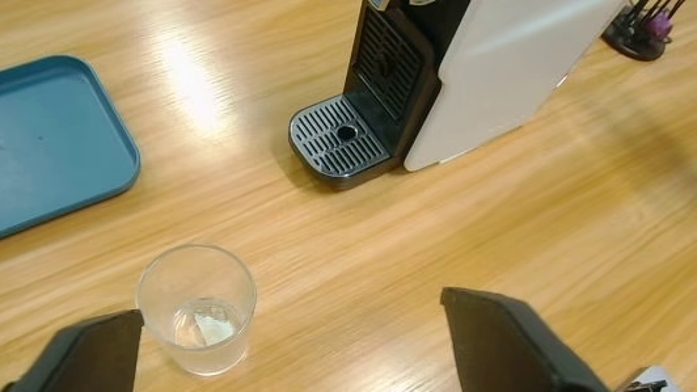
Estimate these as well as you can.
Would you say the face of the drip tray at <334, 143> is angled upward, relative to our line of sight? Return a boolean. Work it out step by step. Normal (right, down, forward): [0.25, -0.58, -0.78]
Result: true
